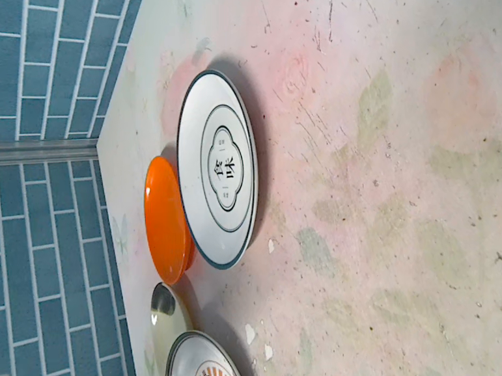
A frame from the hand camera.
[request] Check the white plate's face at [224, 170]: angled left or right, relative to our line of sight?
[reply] left
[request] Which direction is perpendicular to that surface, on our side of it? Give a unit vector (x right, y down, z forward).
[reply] x=-0.87, y=0.09, z=-0.49
